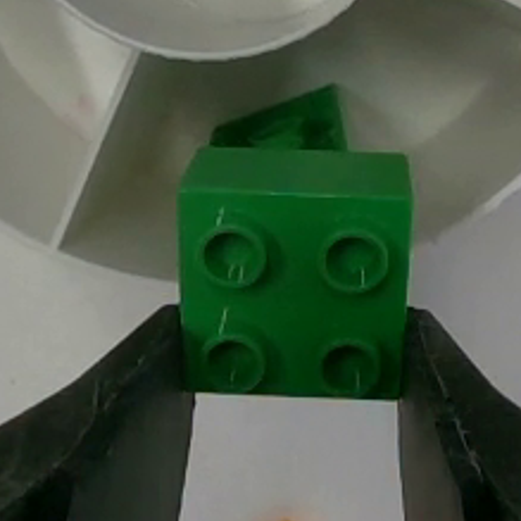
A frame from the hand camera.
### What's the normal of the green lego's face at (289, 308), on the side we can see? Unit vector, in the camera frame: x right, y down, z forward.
[-0.11, 0.37, -0.92]

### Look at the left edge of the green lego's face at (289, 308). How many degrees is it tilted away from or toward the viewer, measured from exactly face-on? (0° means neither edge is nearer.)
away from the viewer by 5°

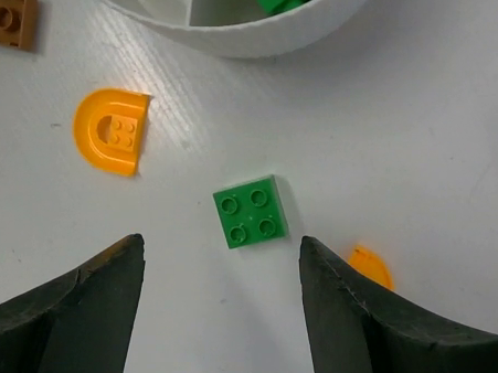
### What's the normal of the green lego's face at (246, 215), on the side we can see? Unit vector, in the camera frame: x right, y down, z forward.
[-0.13, 0.12, -0.98]

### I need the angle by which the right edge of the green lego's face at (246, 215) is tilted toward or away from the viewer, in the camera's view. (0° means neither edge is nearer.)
toward the viewer by 8°

